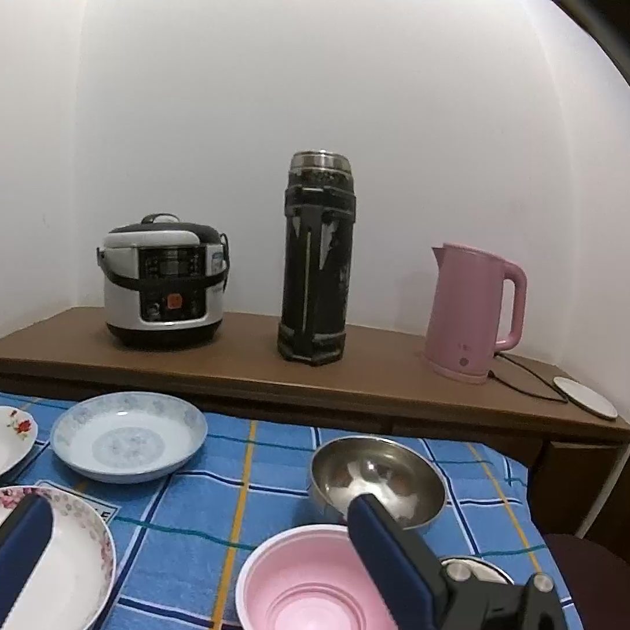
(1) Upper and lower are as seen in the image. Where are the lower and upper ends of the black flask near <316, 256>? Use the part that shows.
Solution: <307, 363> and <319, 150>
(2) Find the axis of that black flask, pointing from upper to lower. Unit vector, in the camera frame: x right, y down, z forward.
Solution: [-0.11, 0.98, 0.19]
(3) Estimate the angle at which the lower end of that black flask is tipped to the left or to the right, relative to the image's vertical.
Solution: left by 3°
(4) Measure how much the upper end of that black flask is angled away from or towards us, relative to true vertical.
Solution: away by 1°
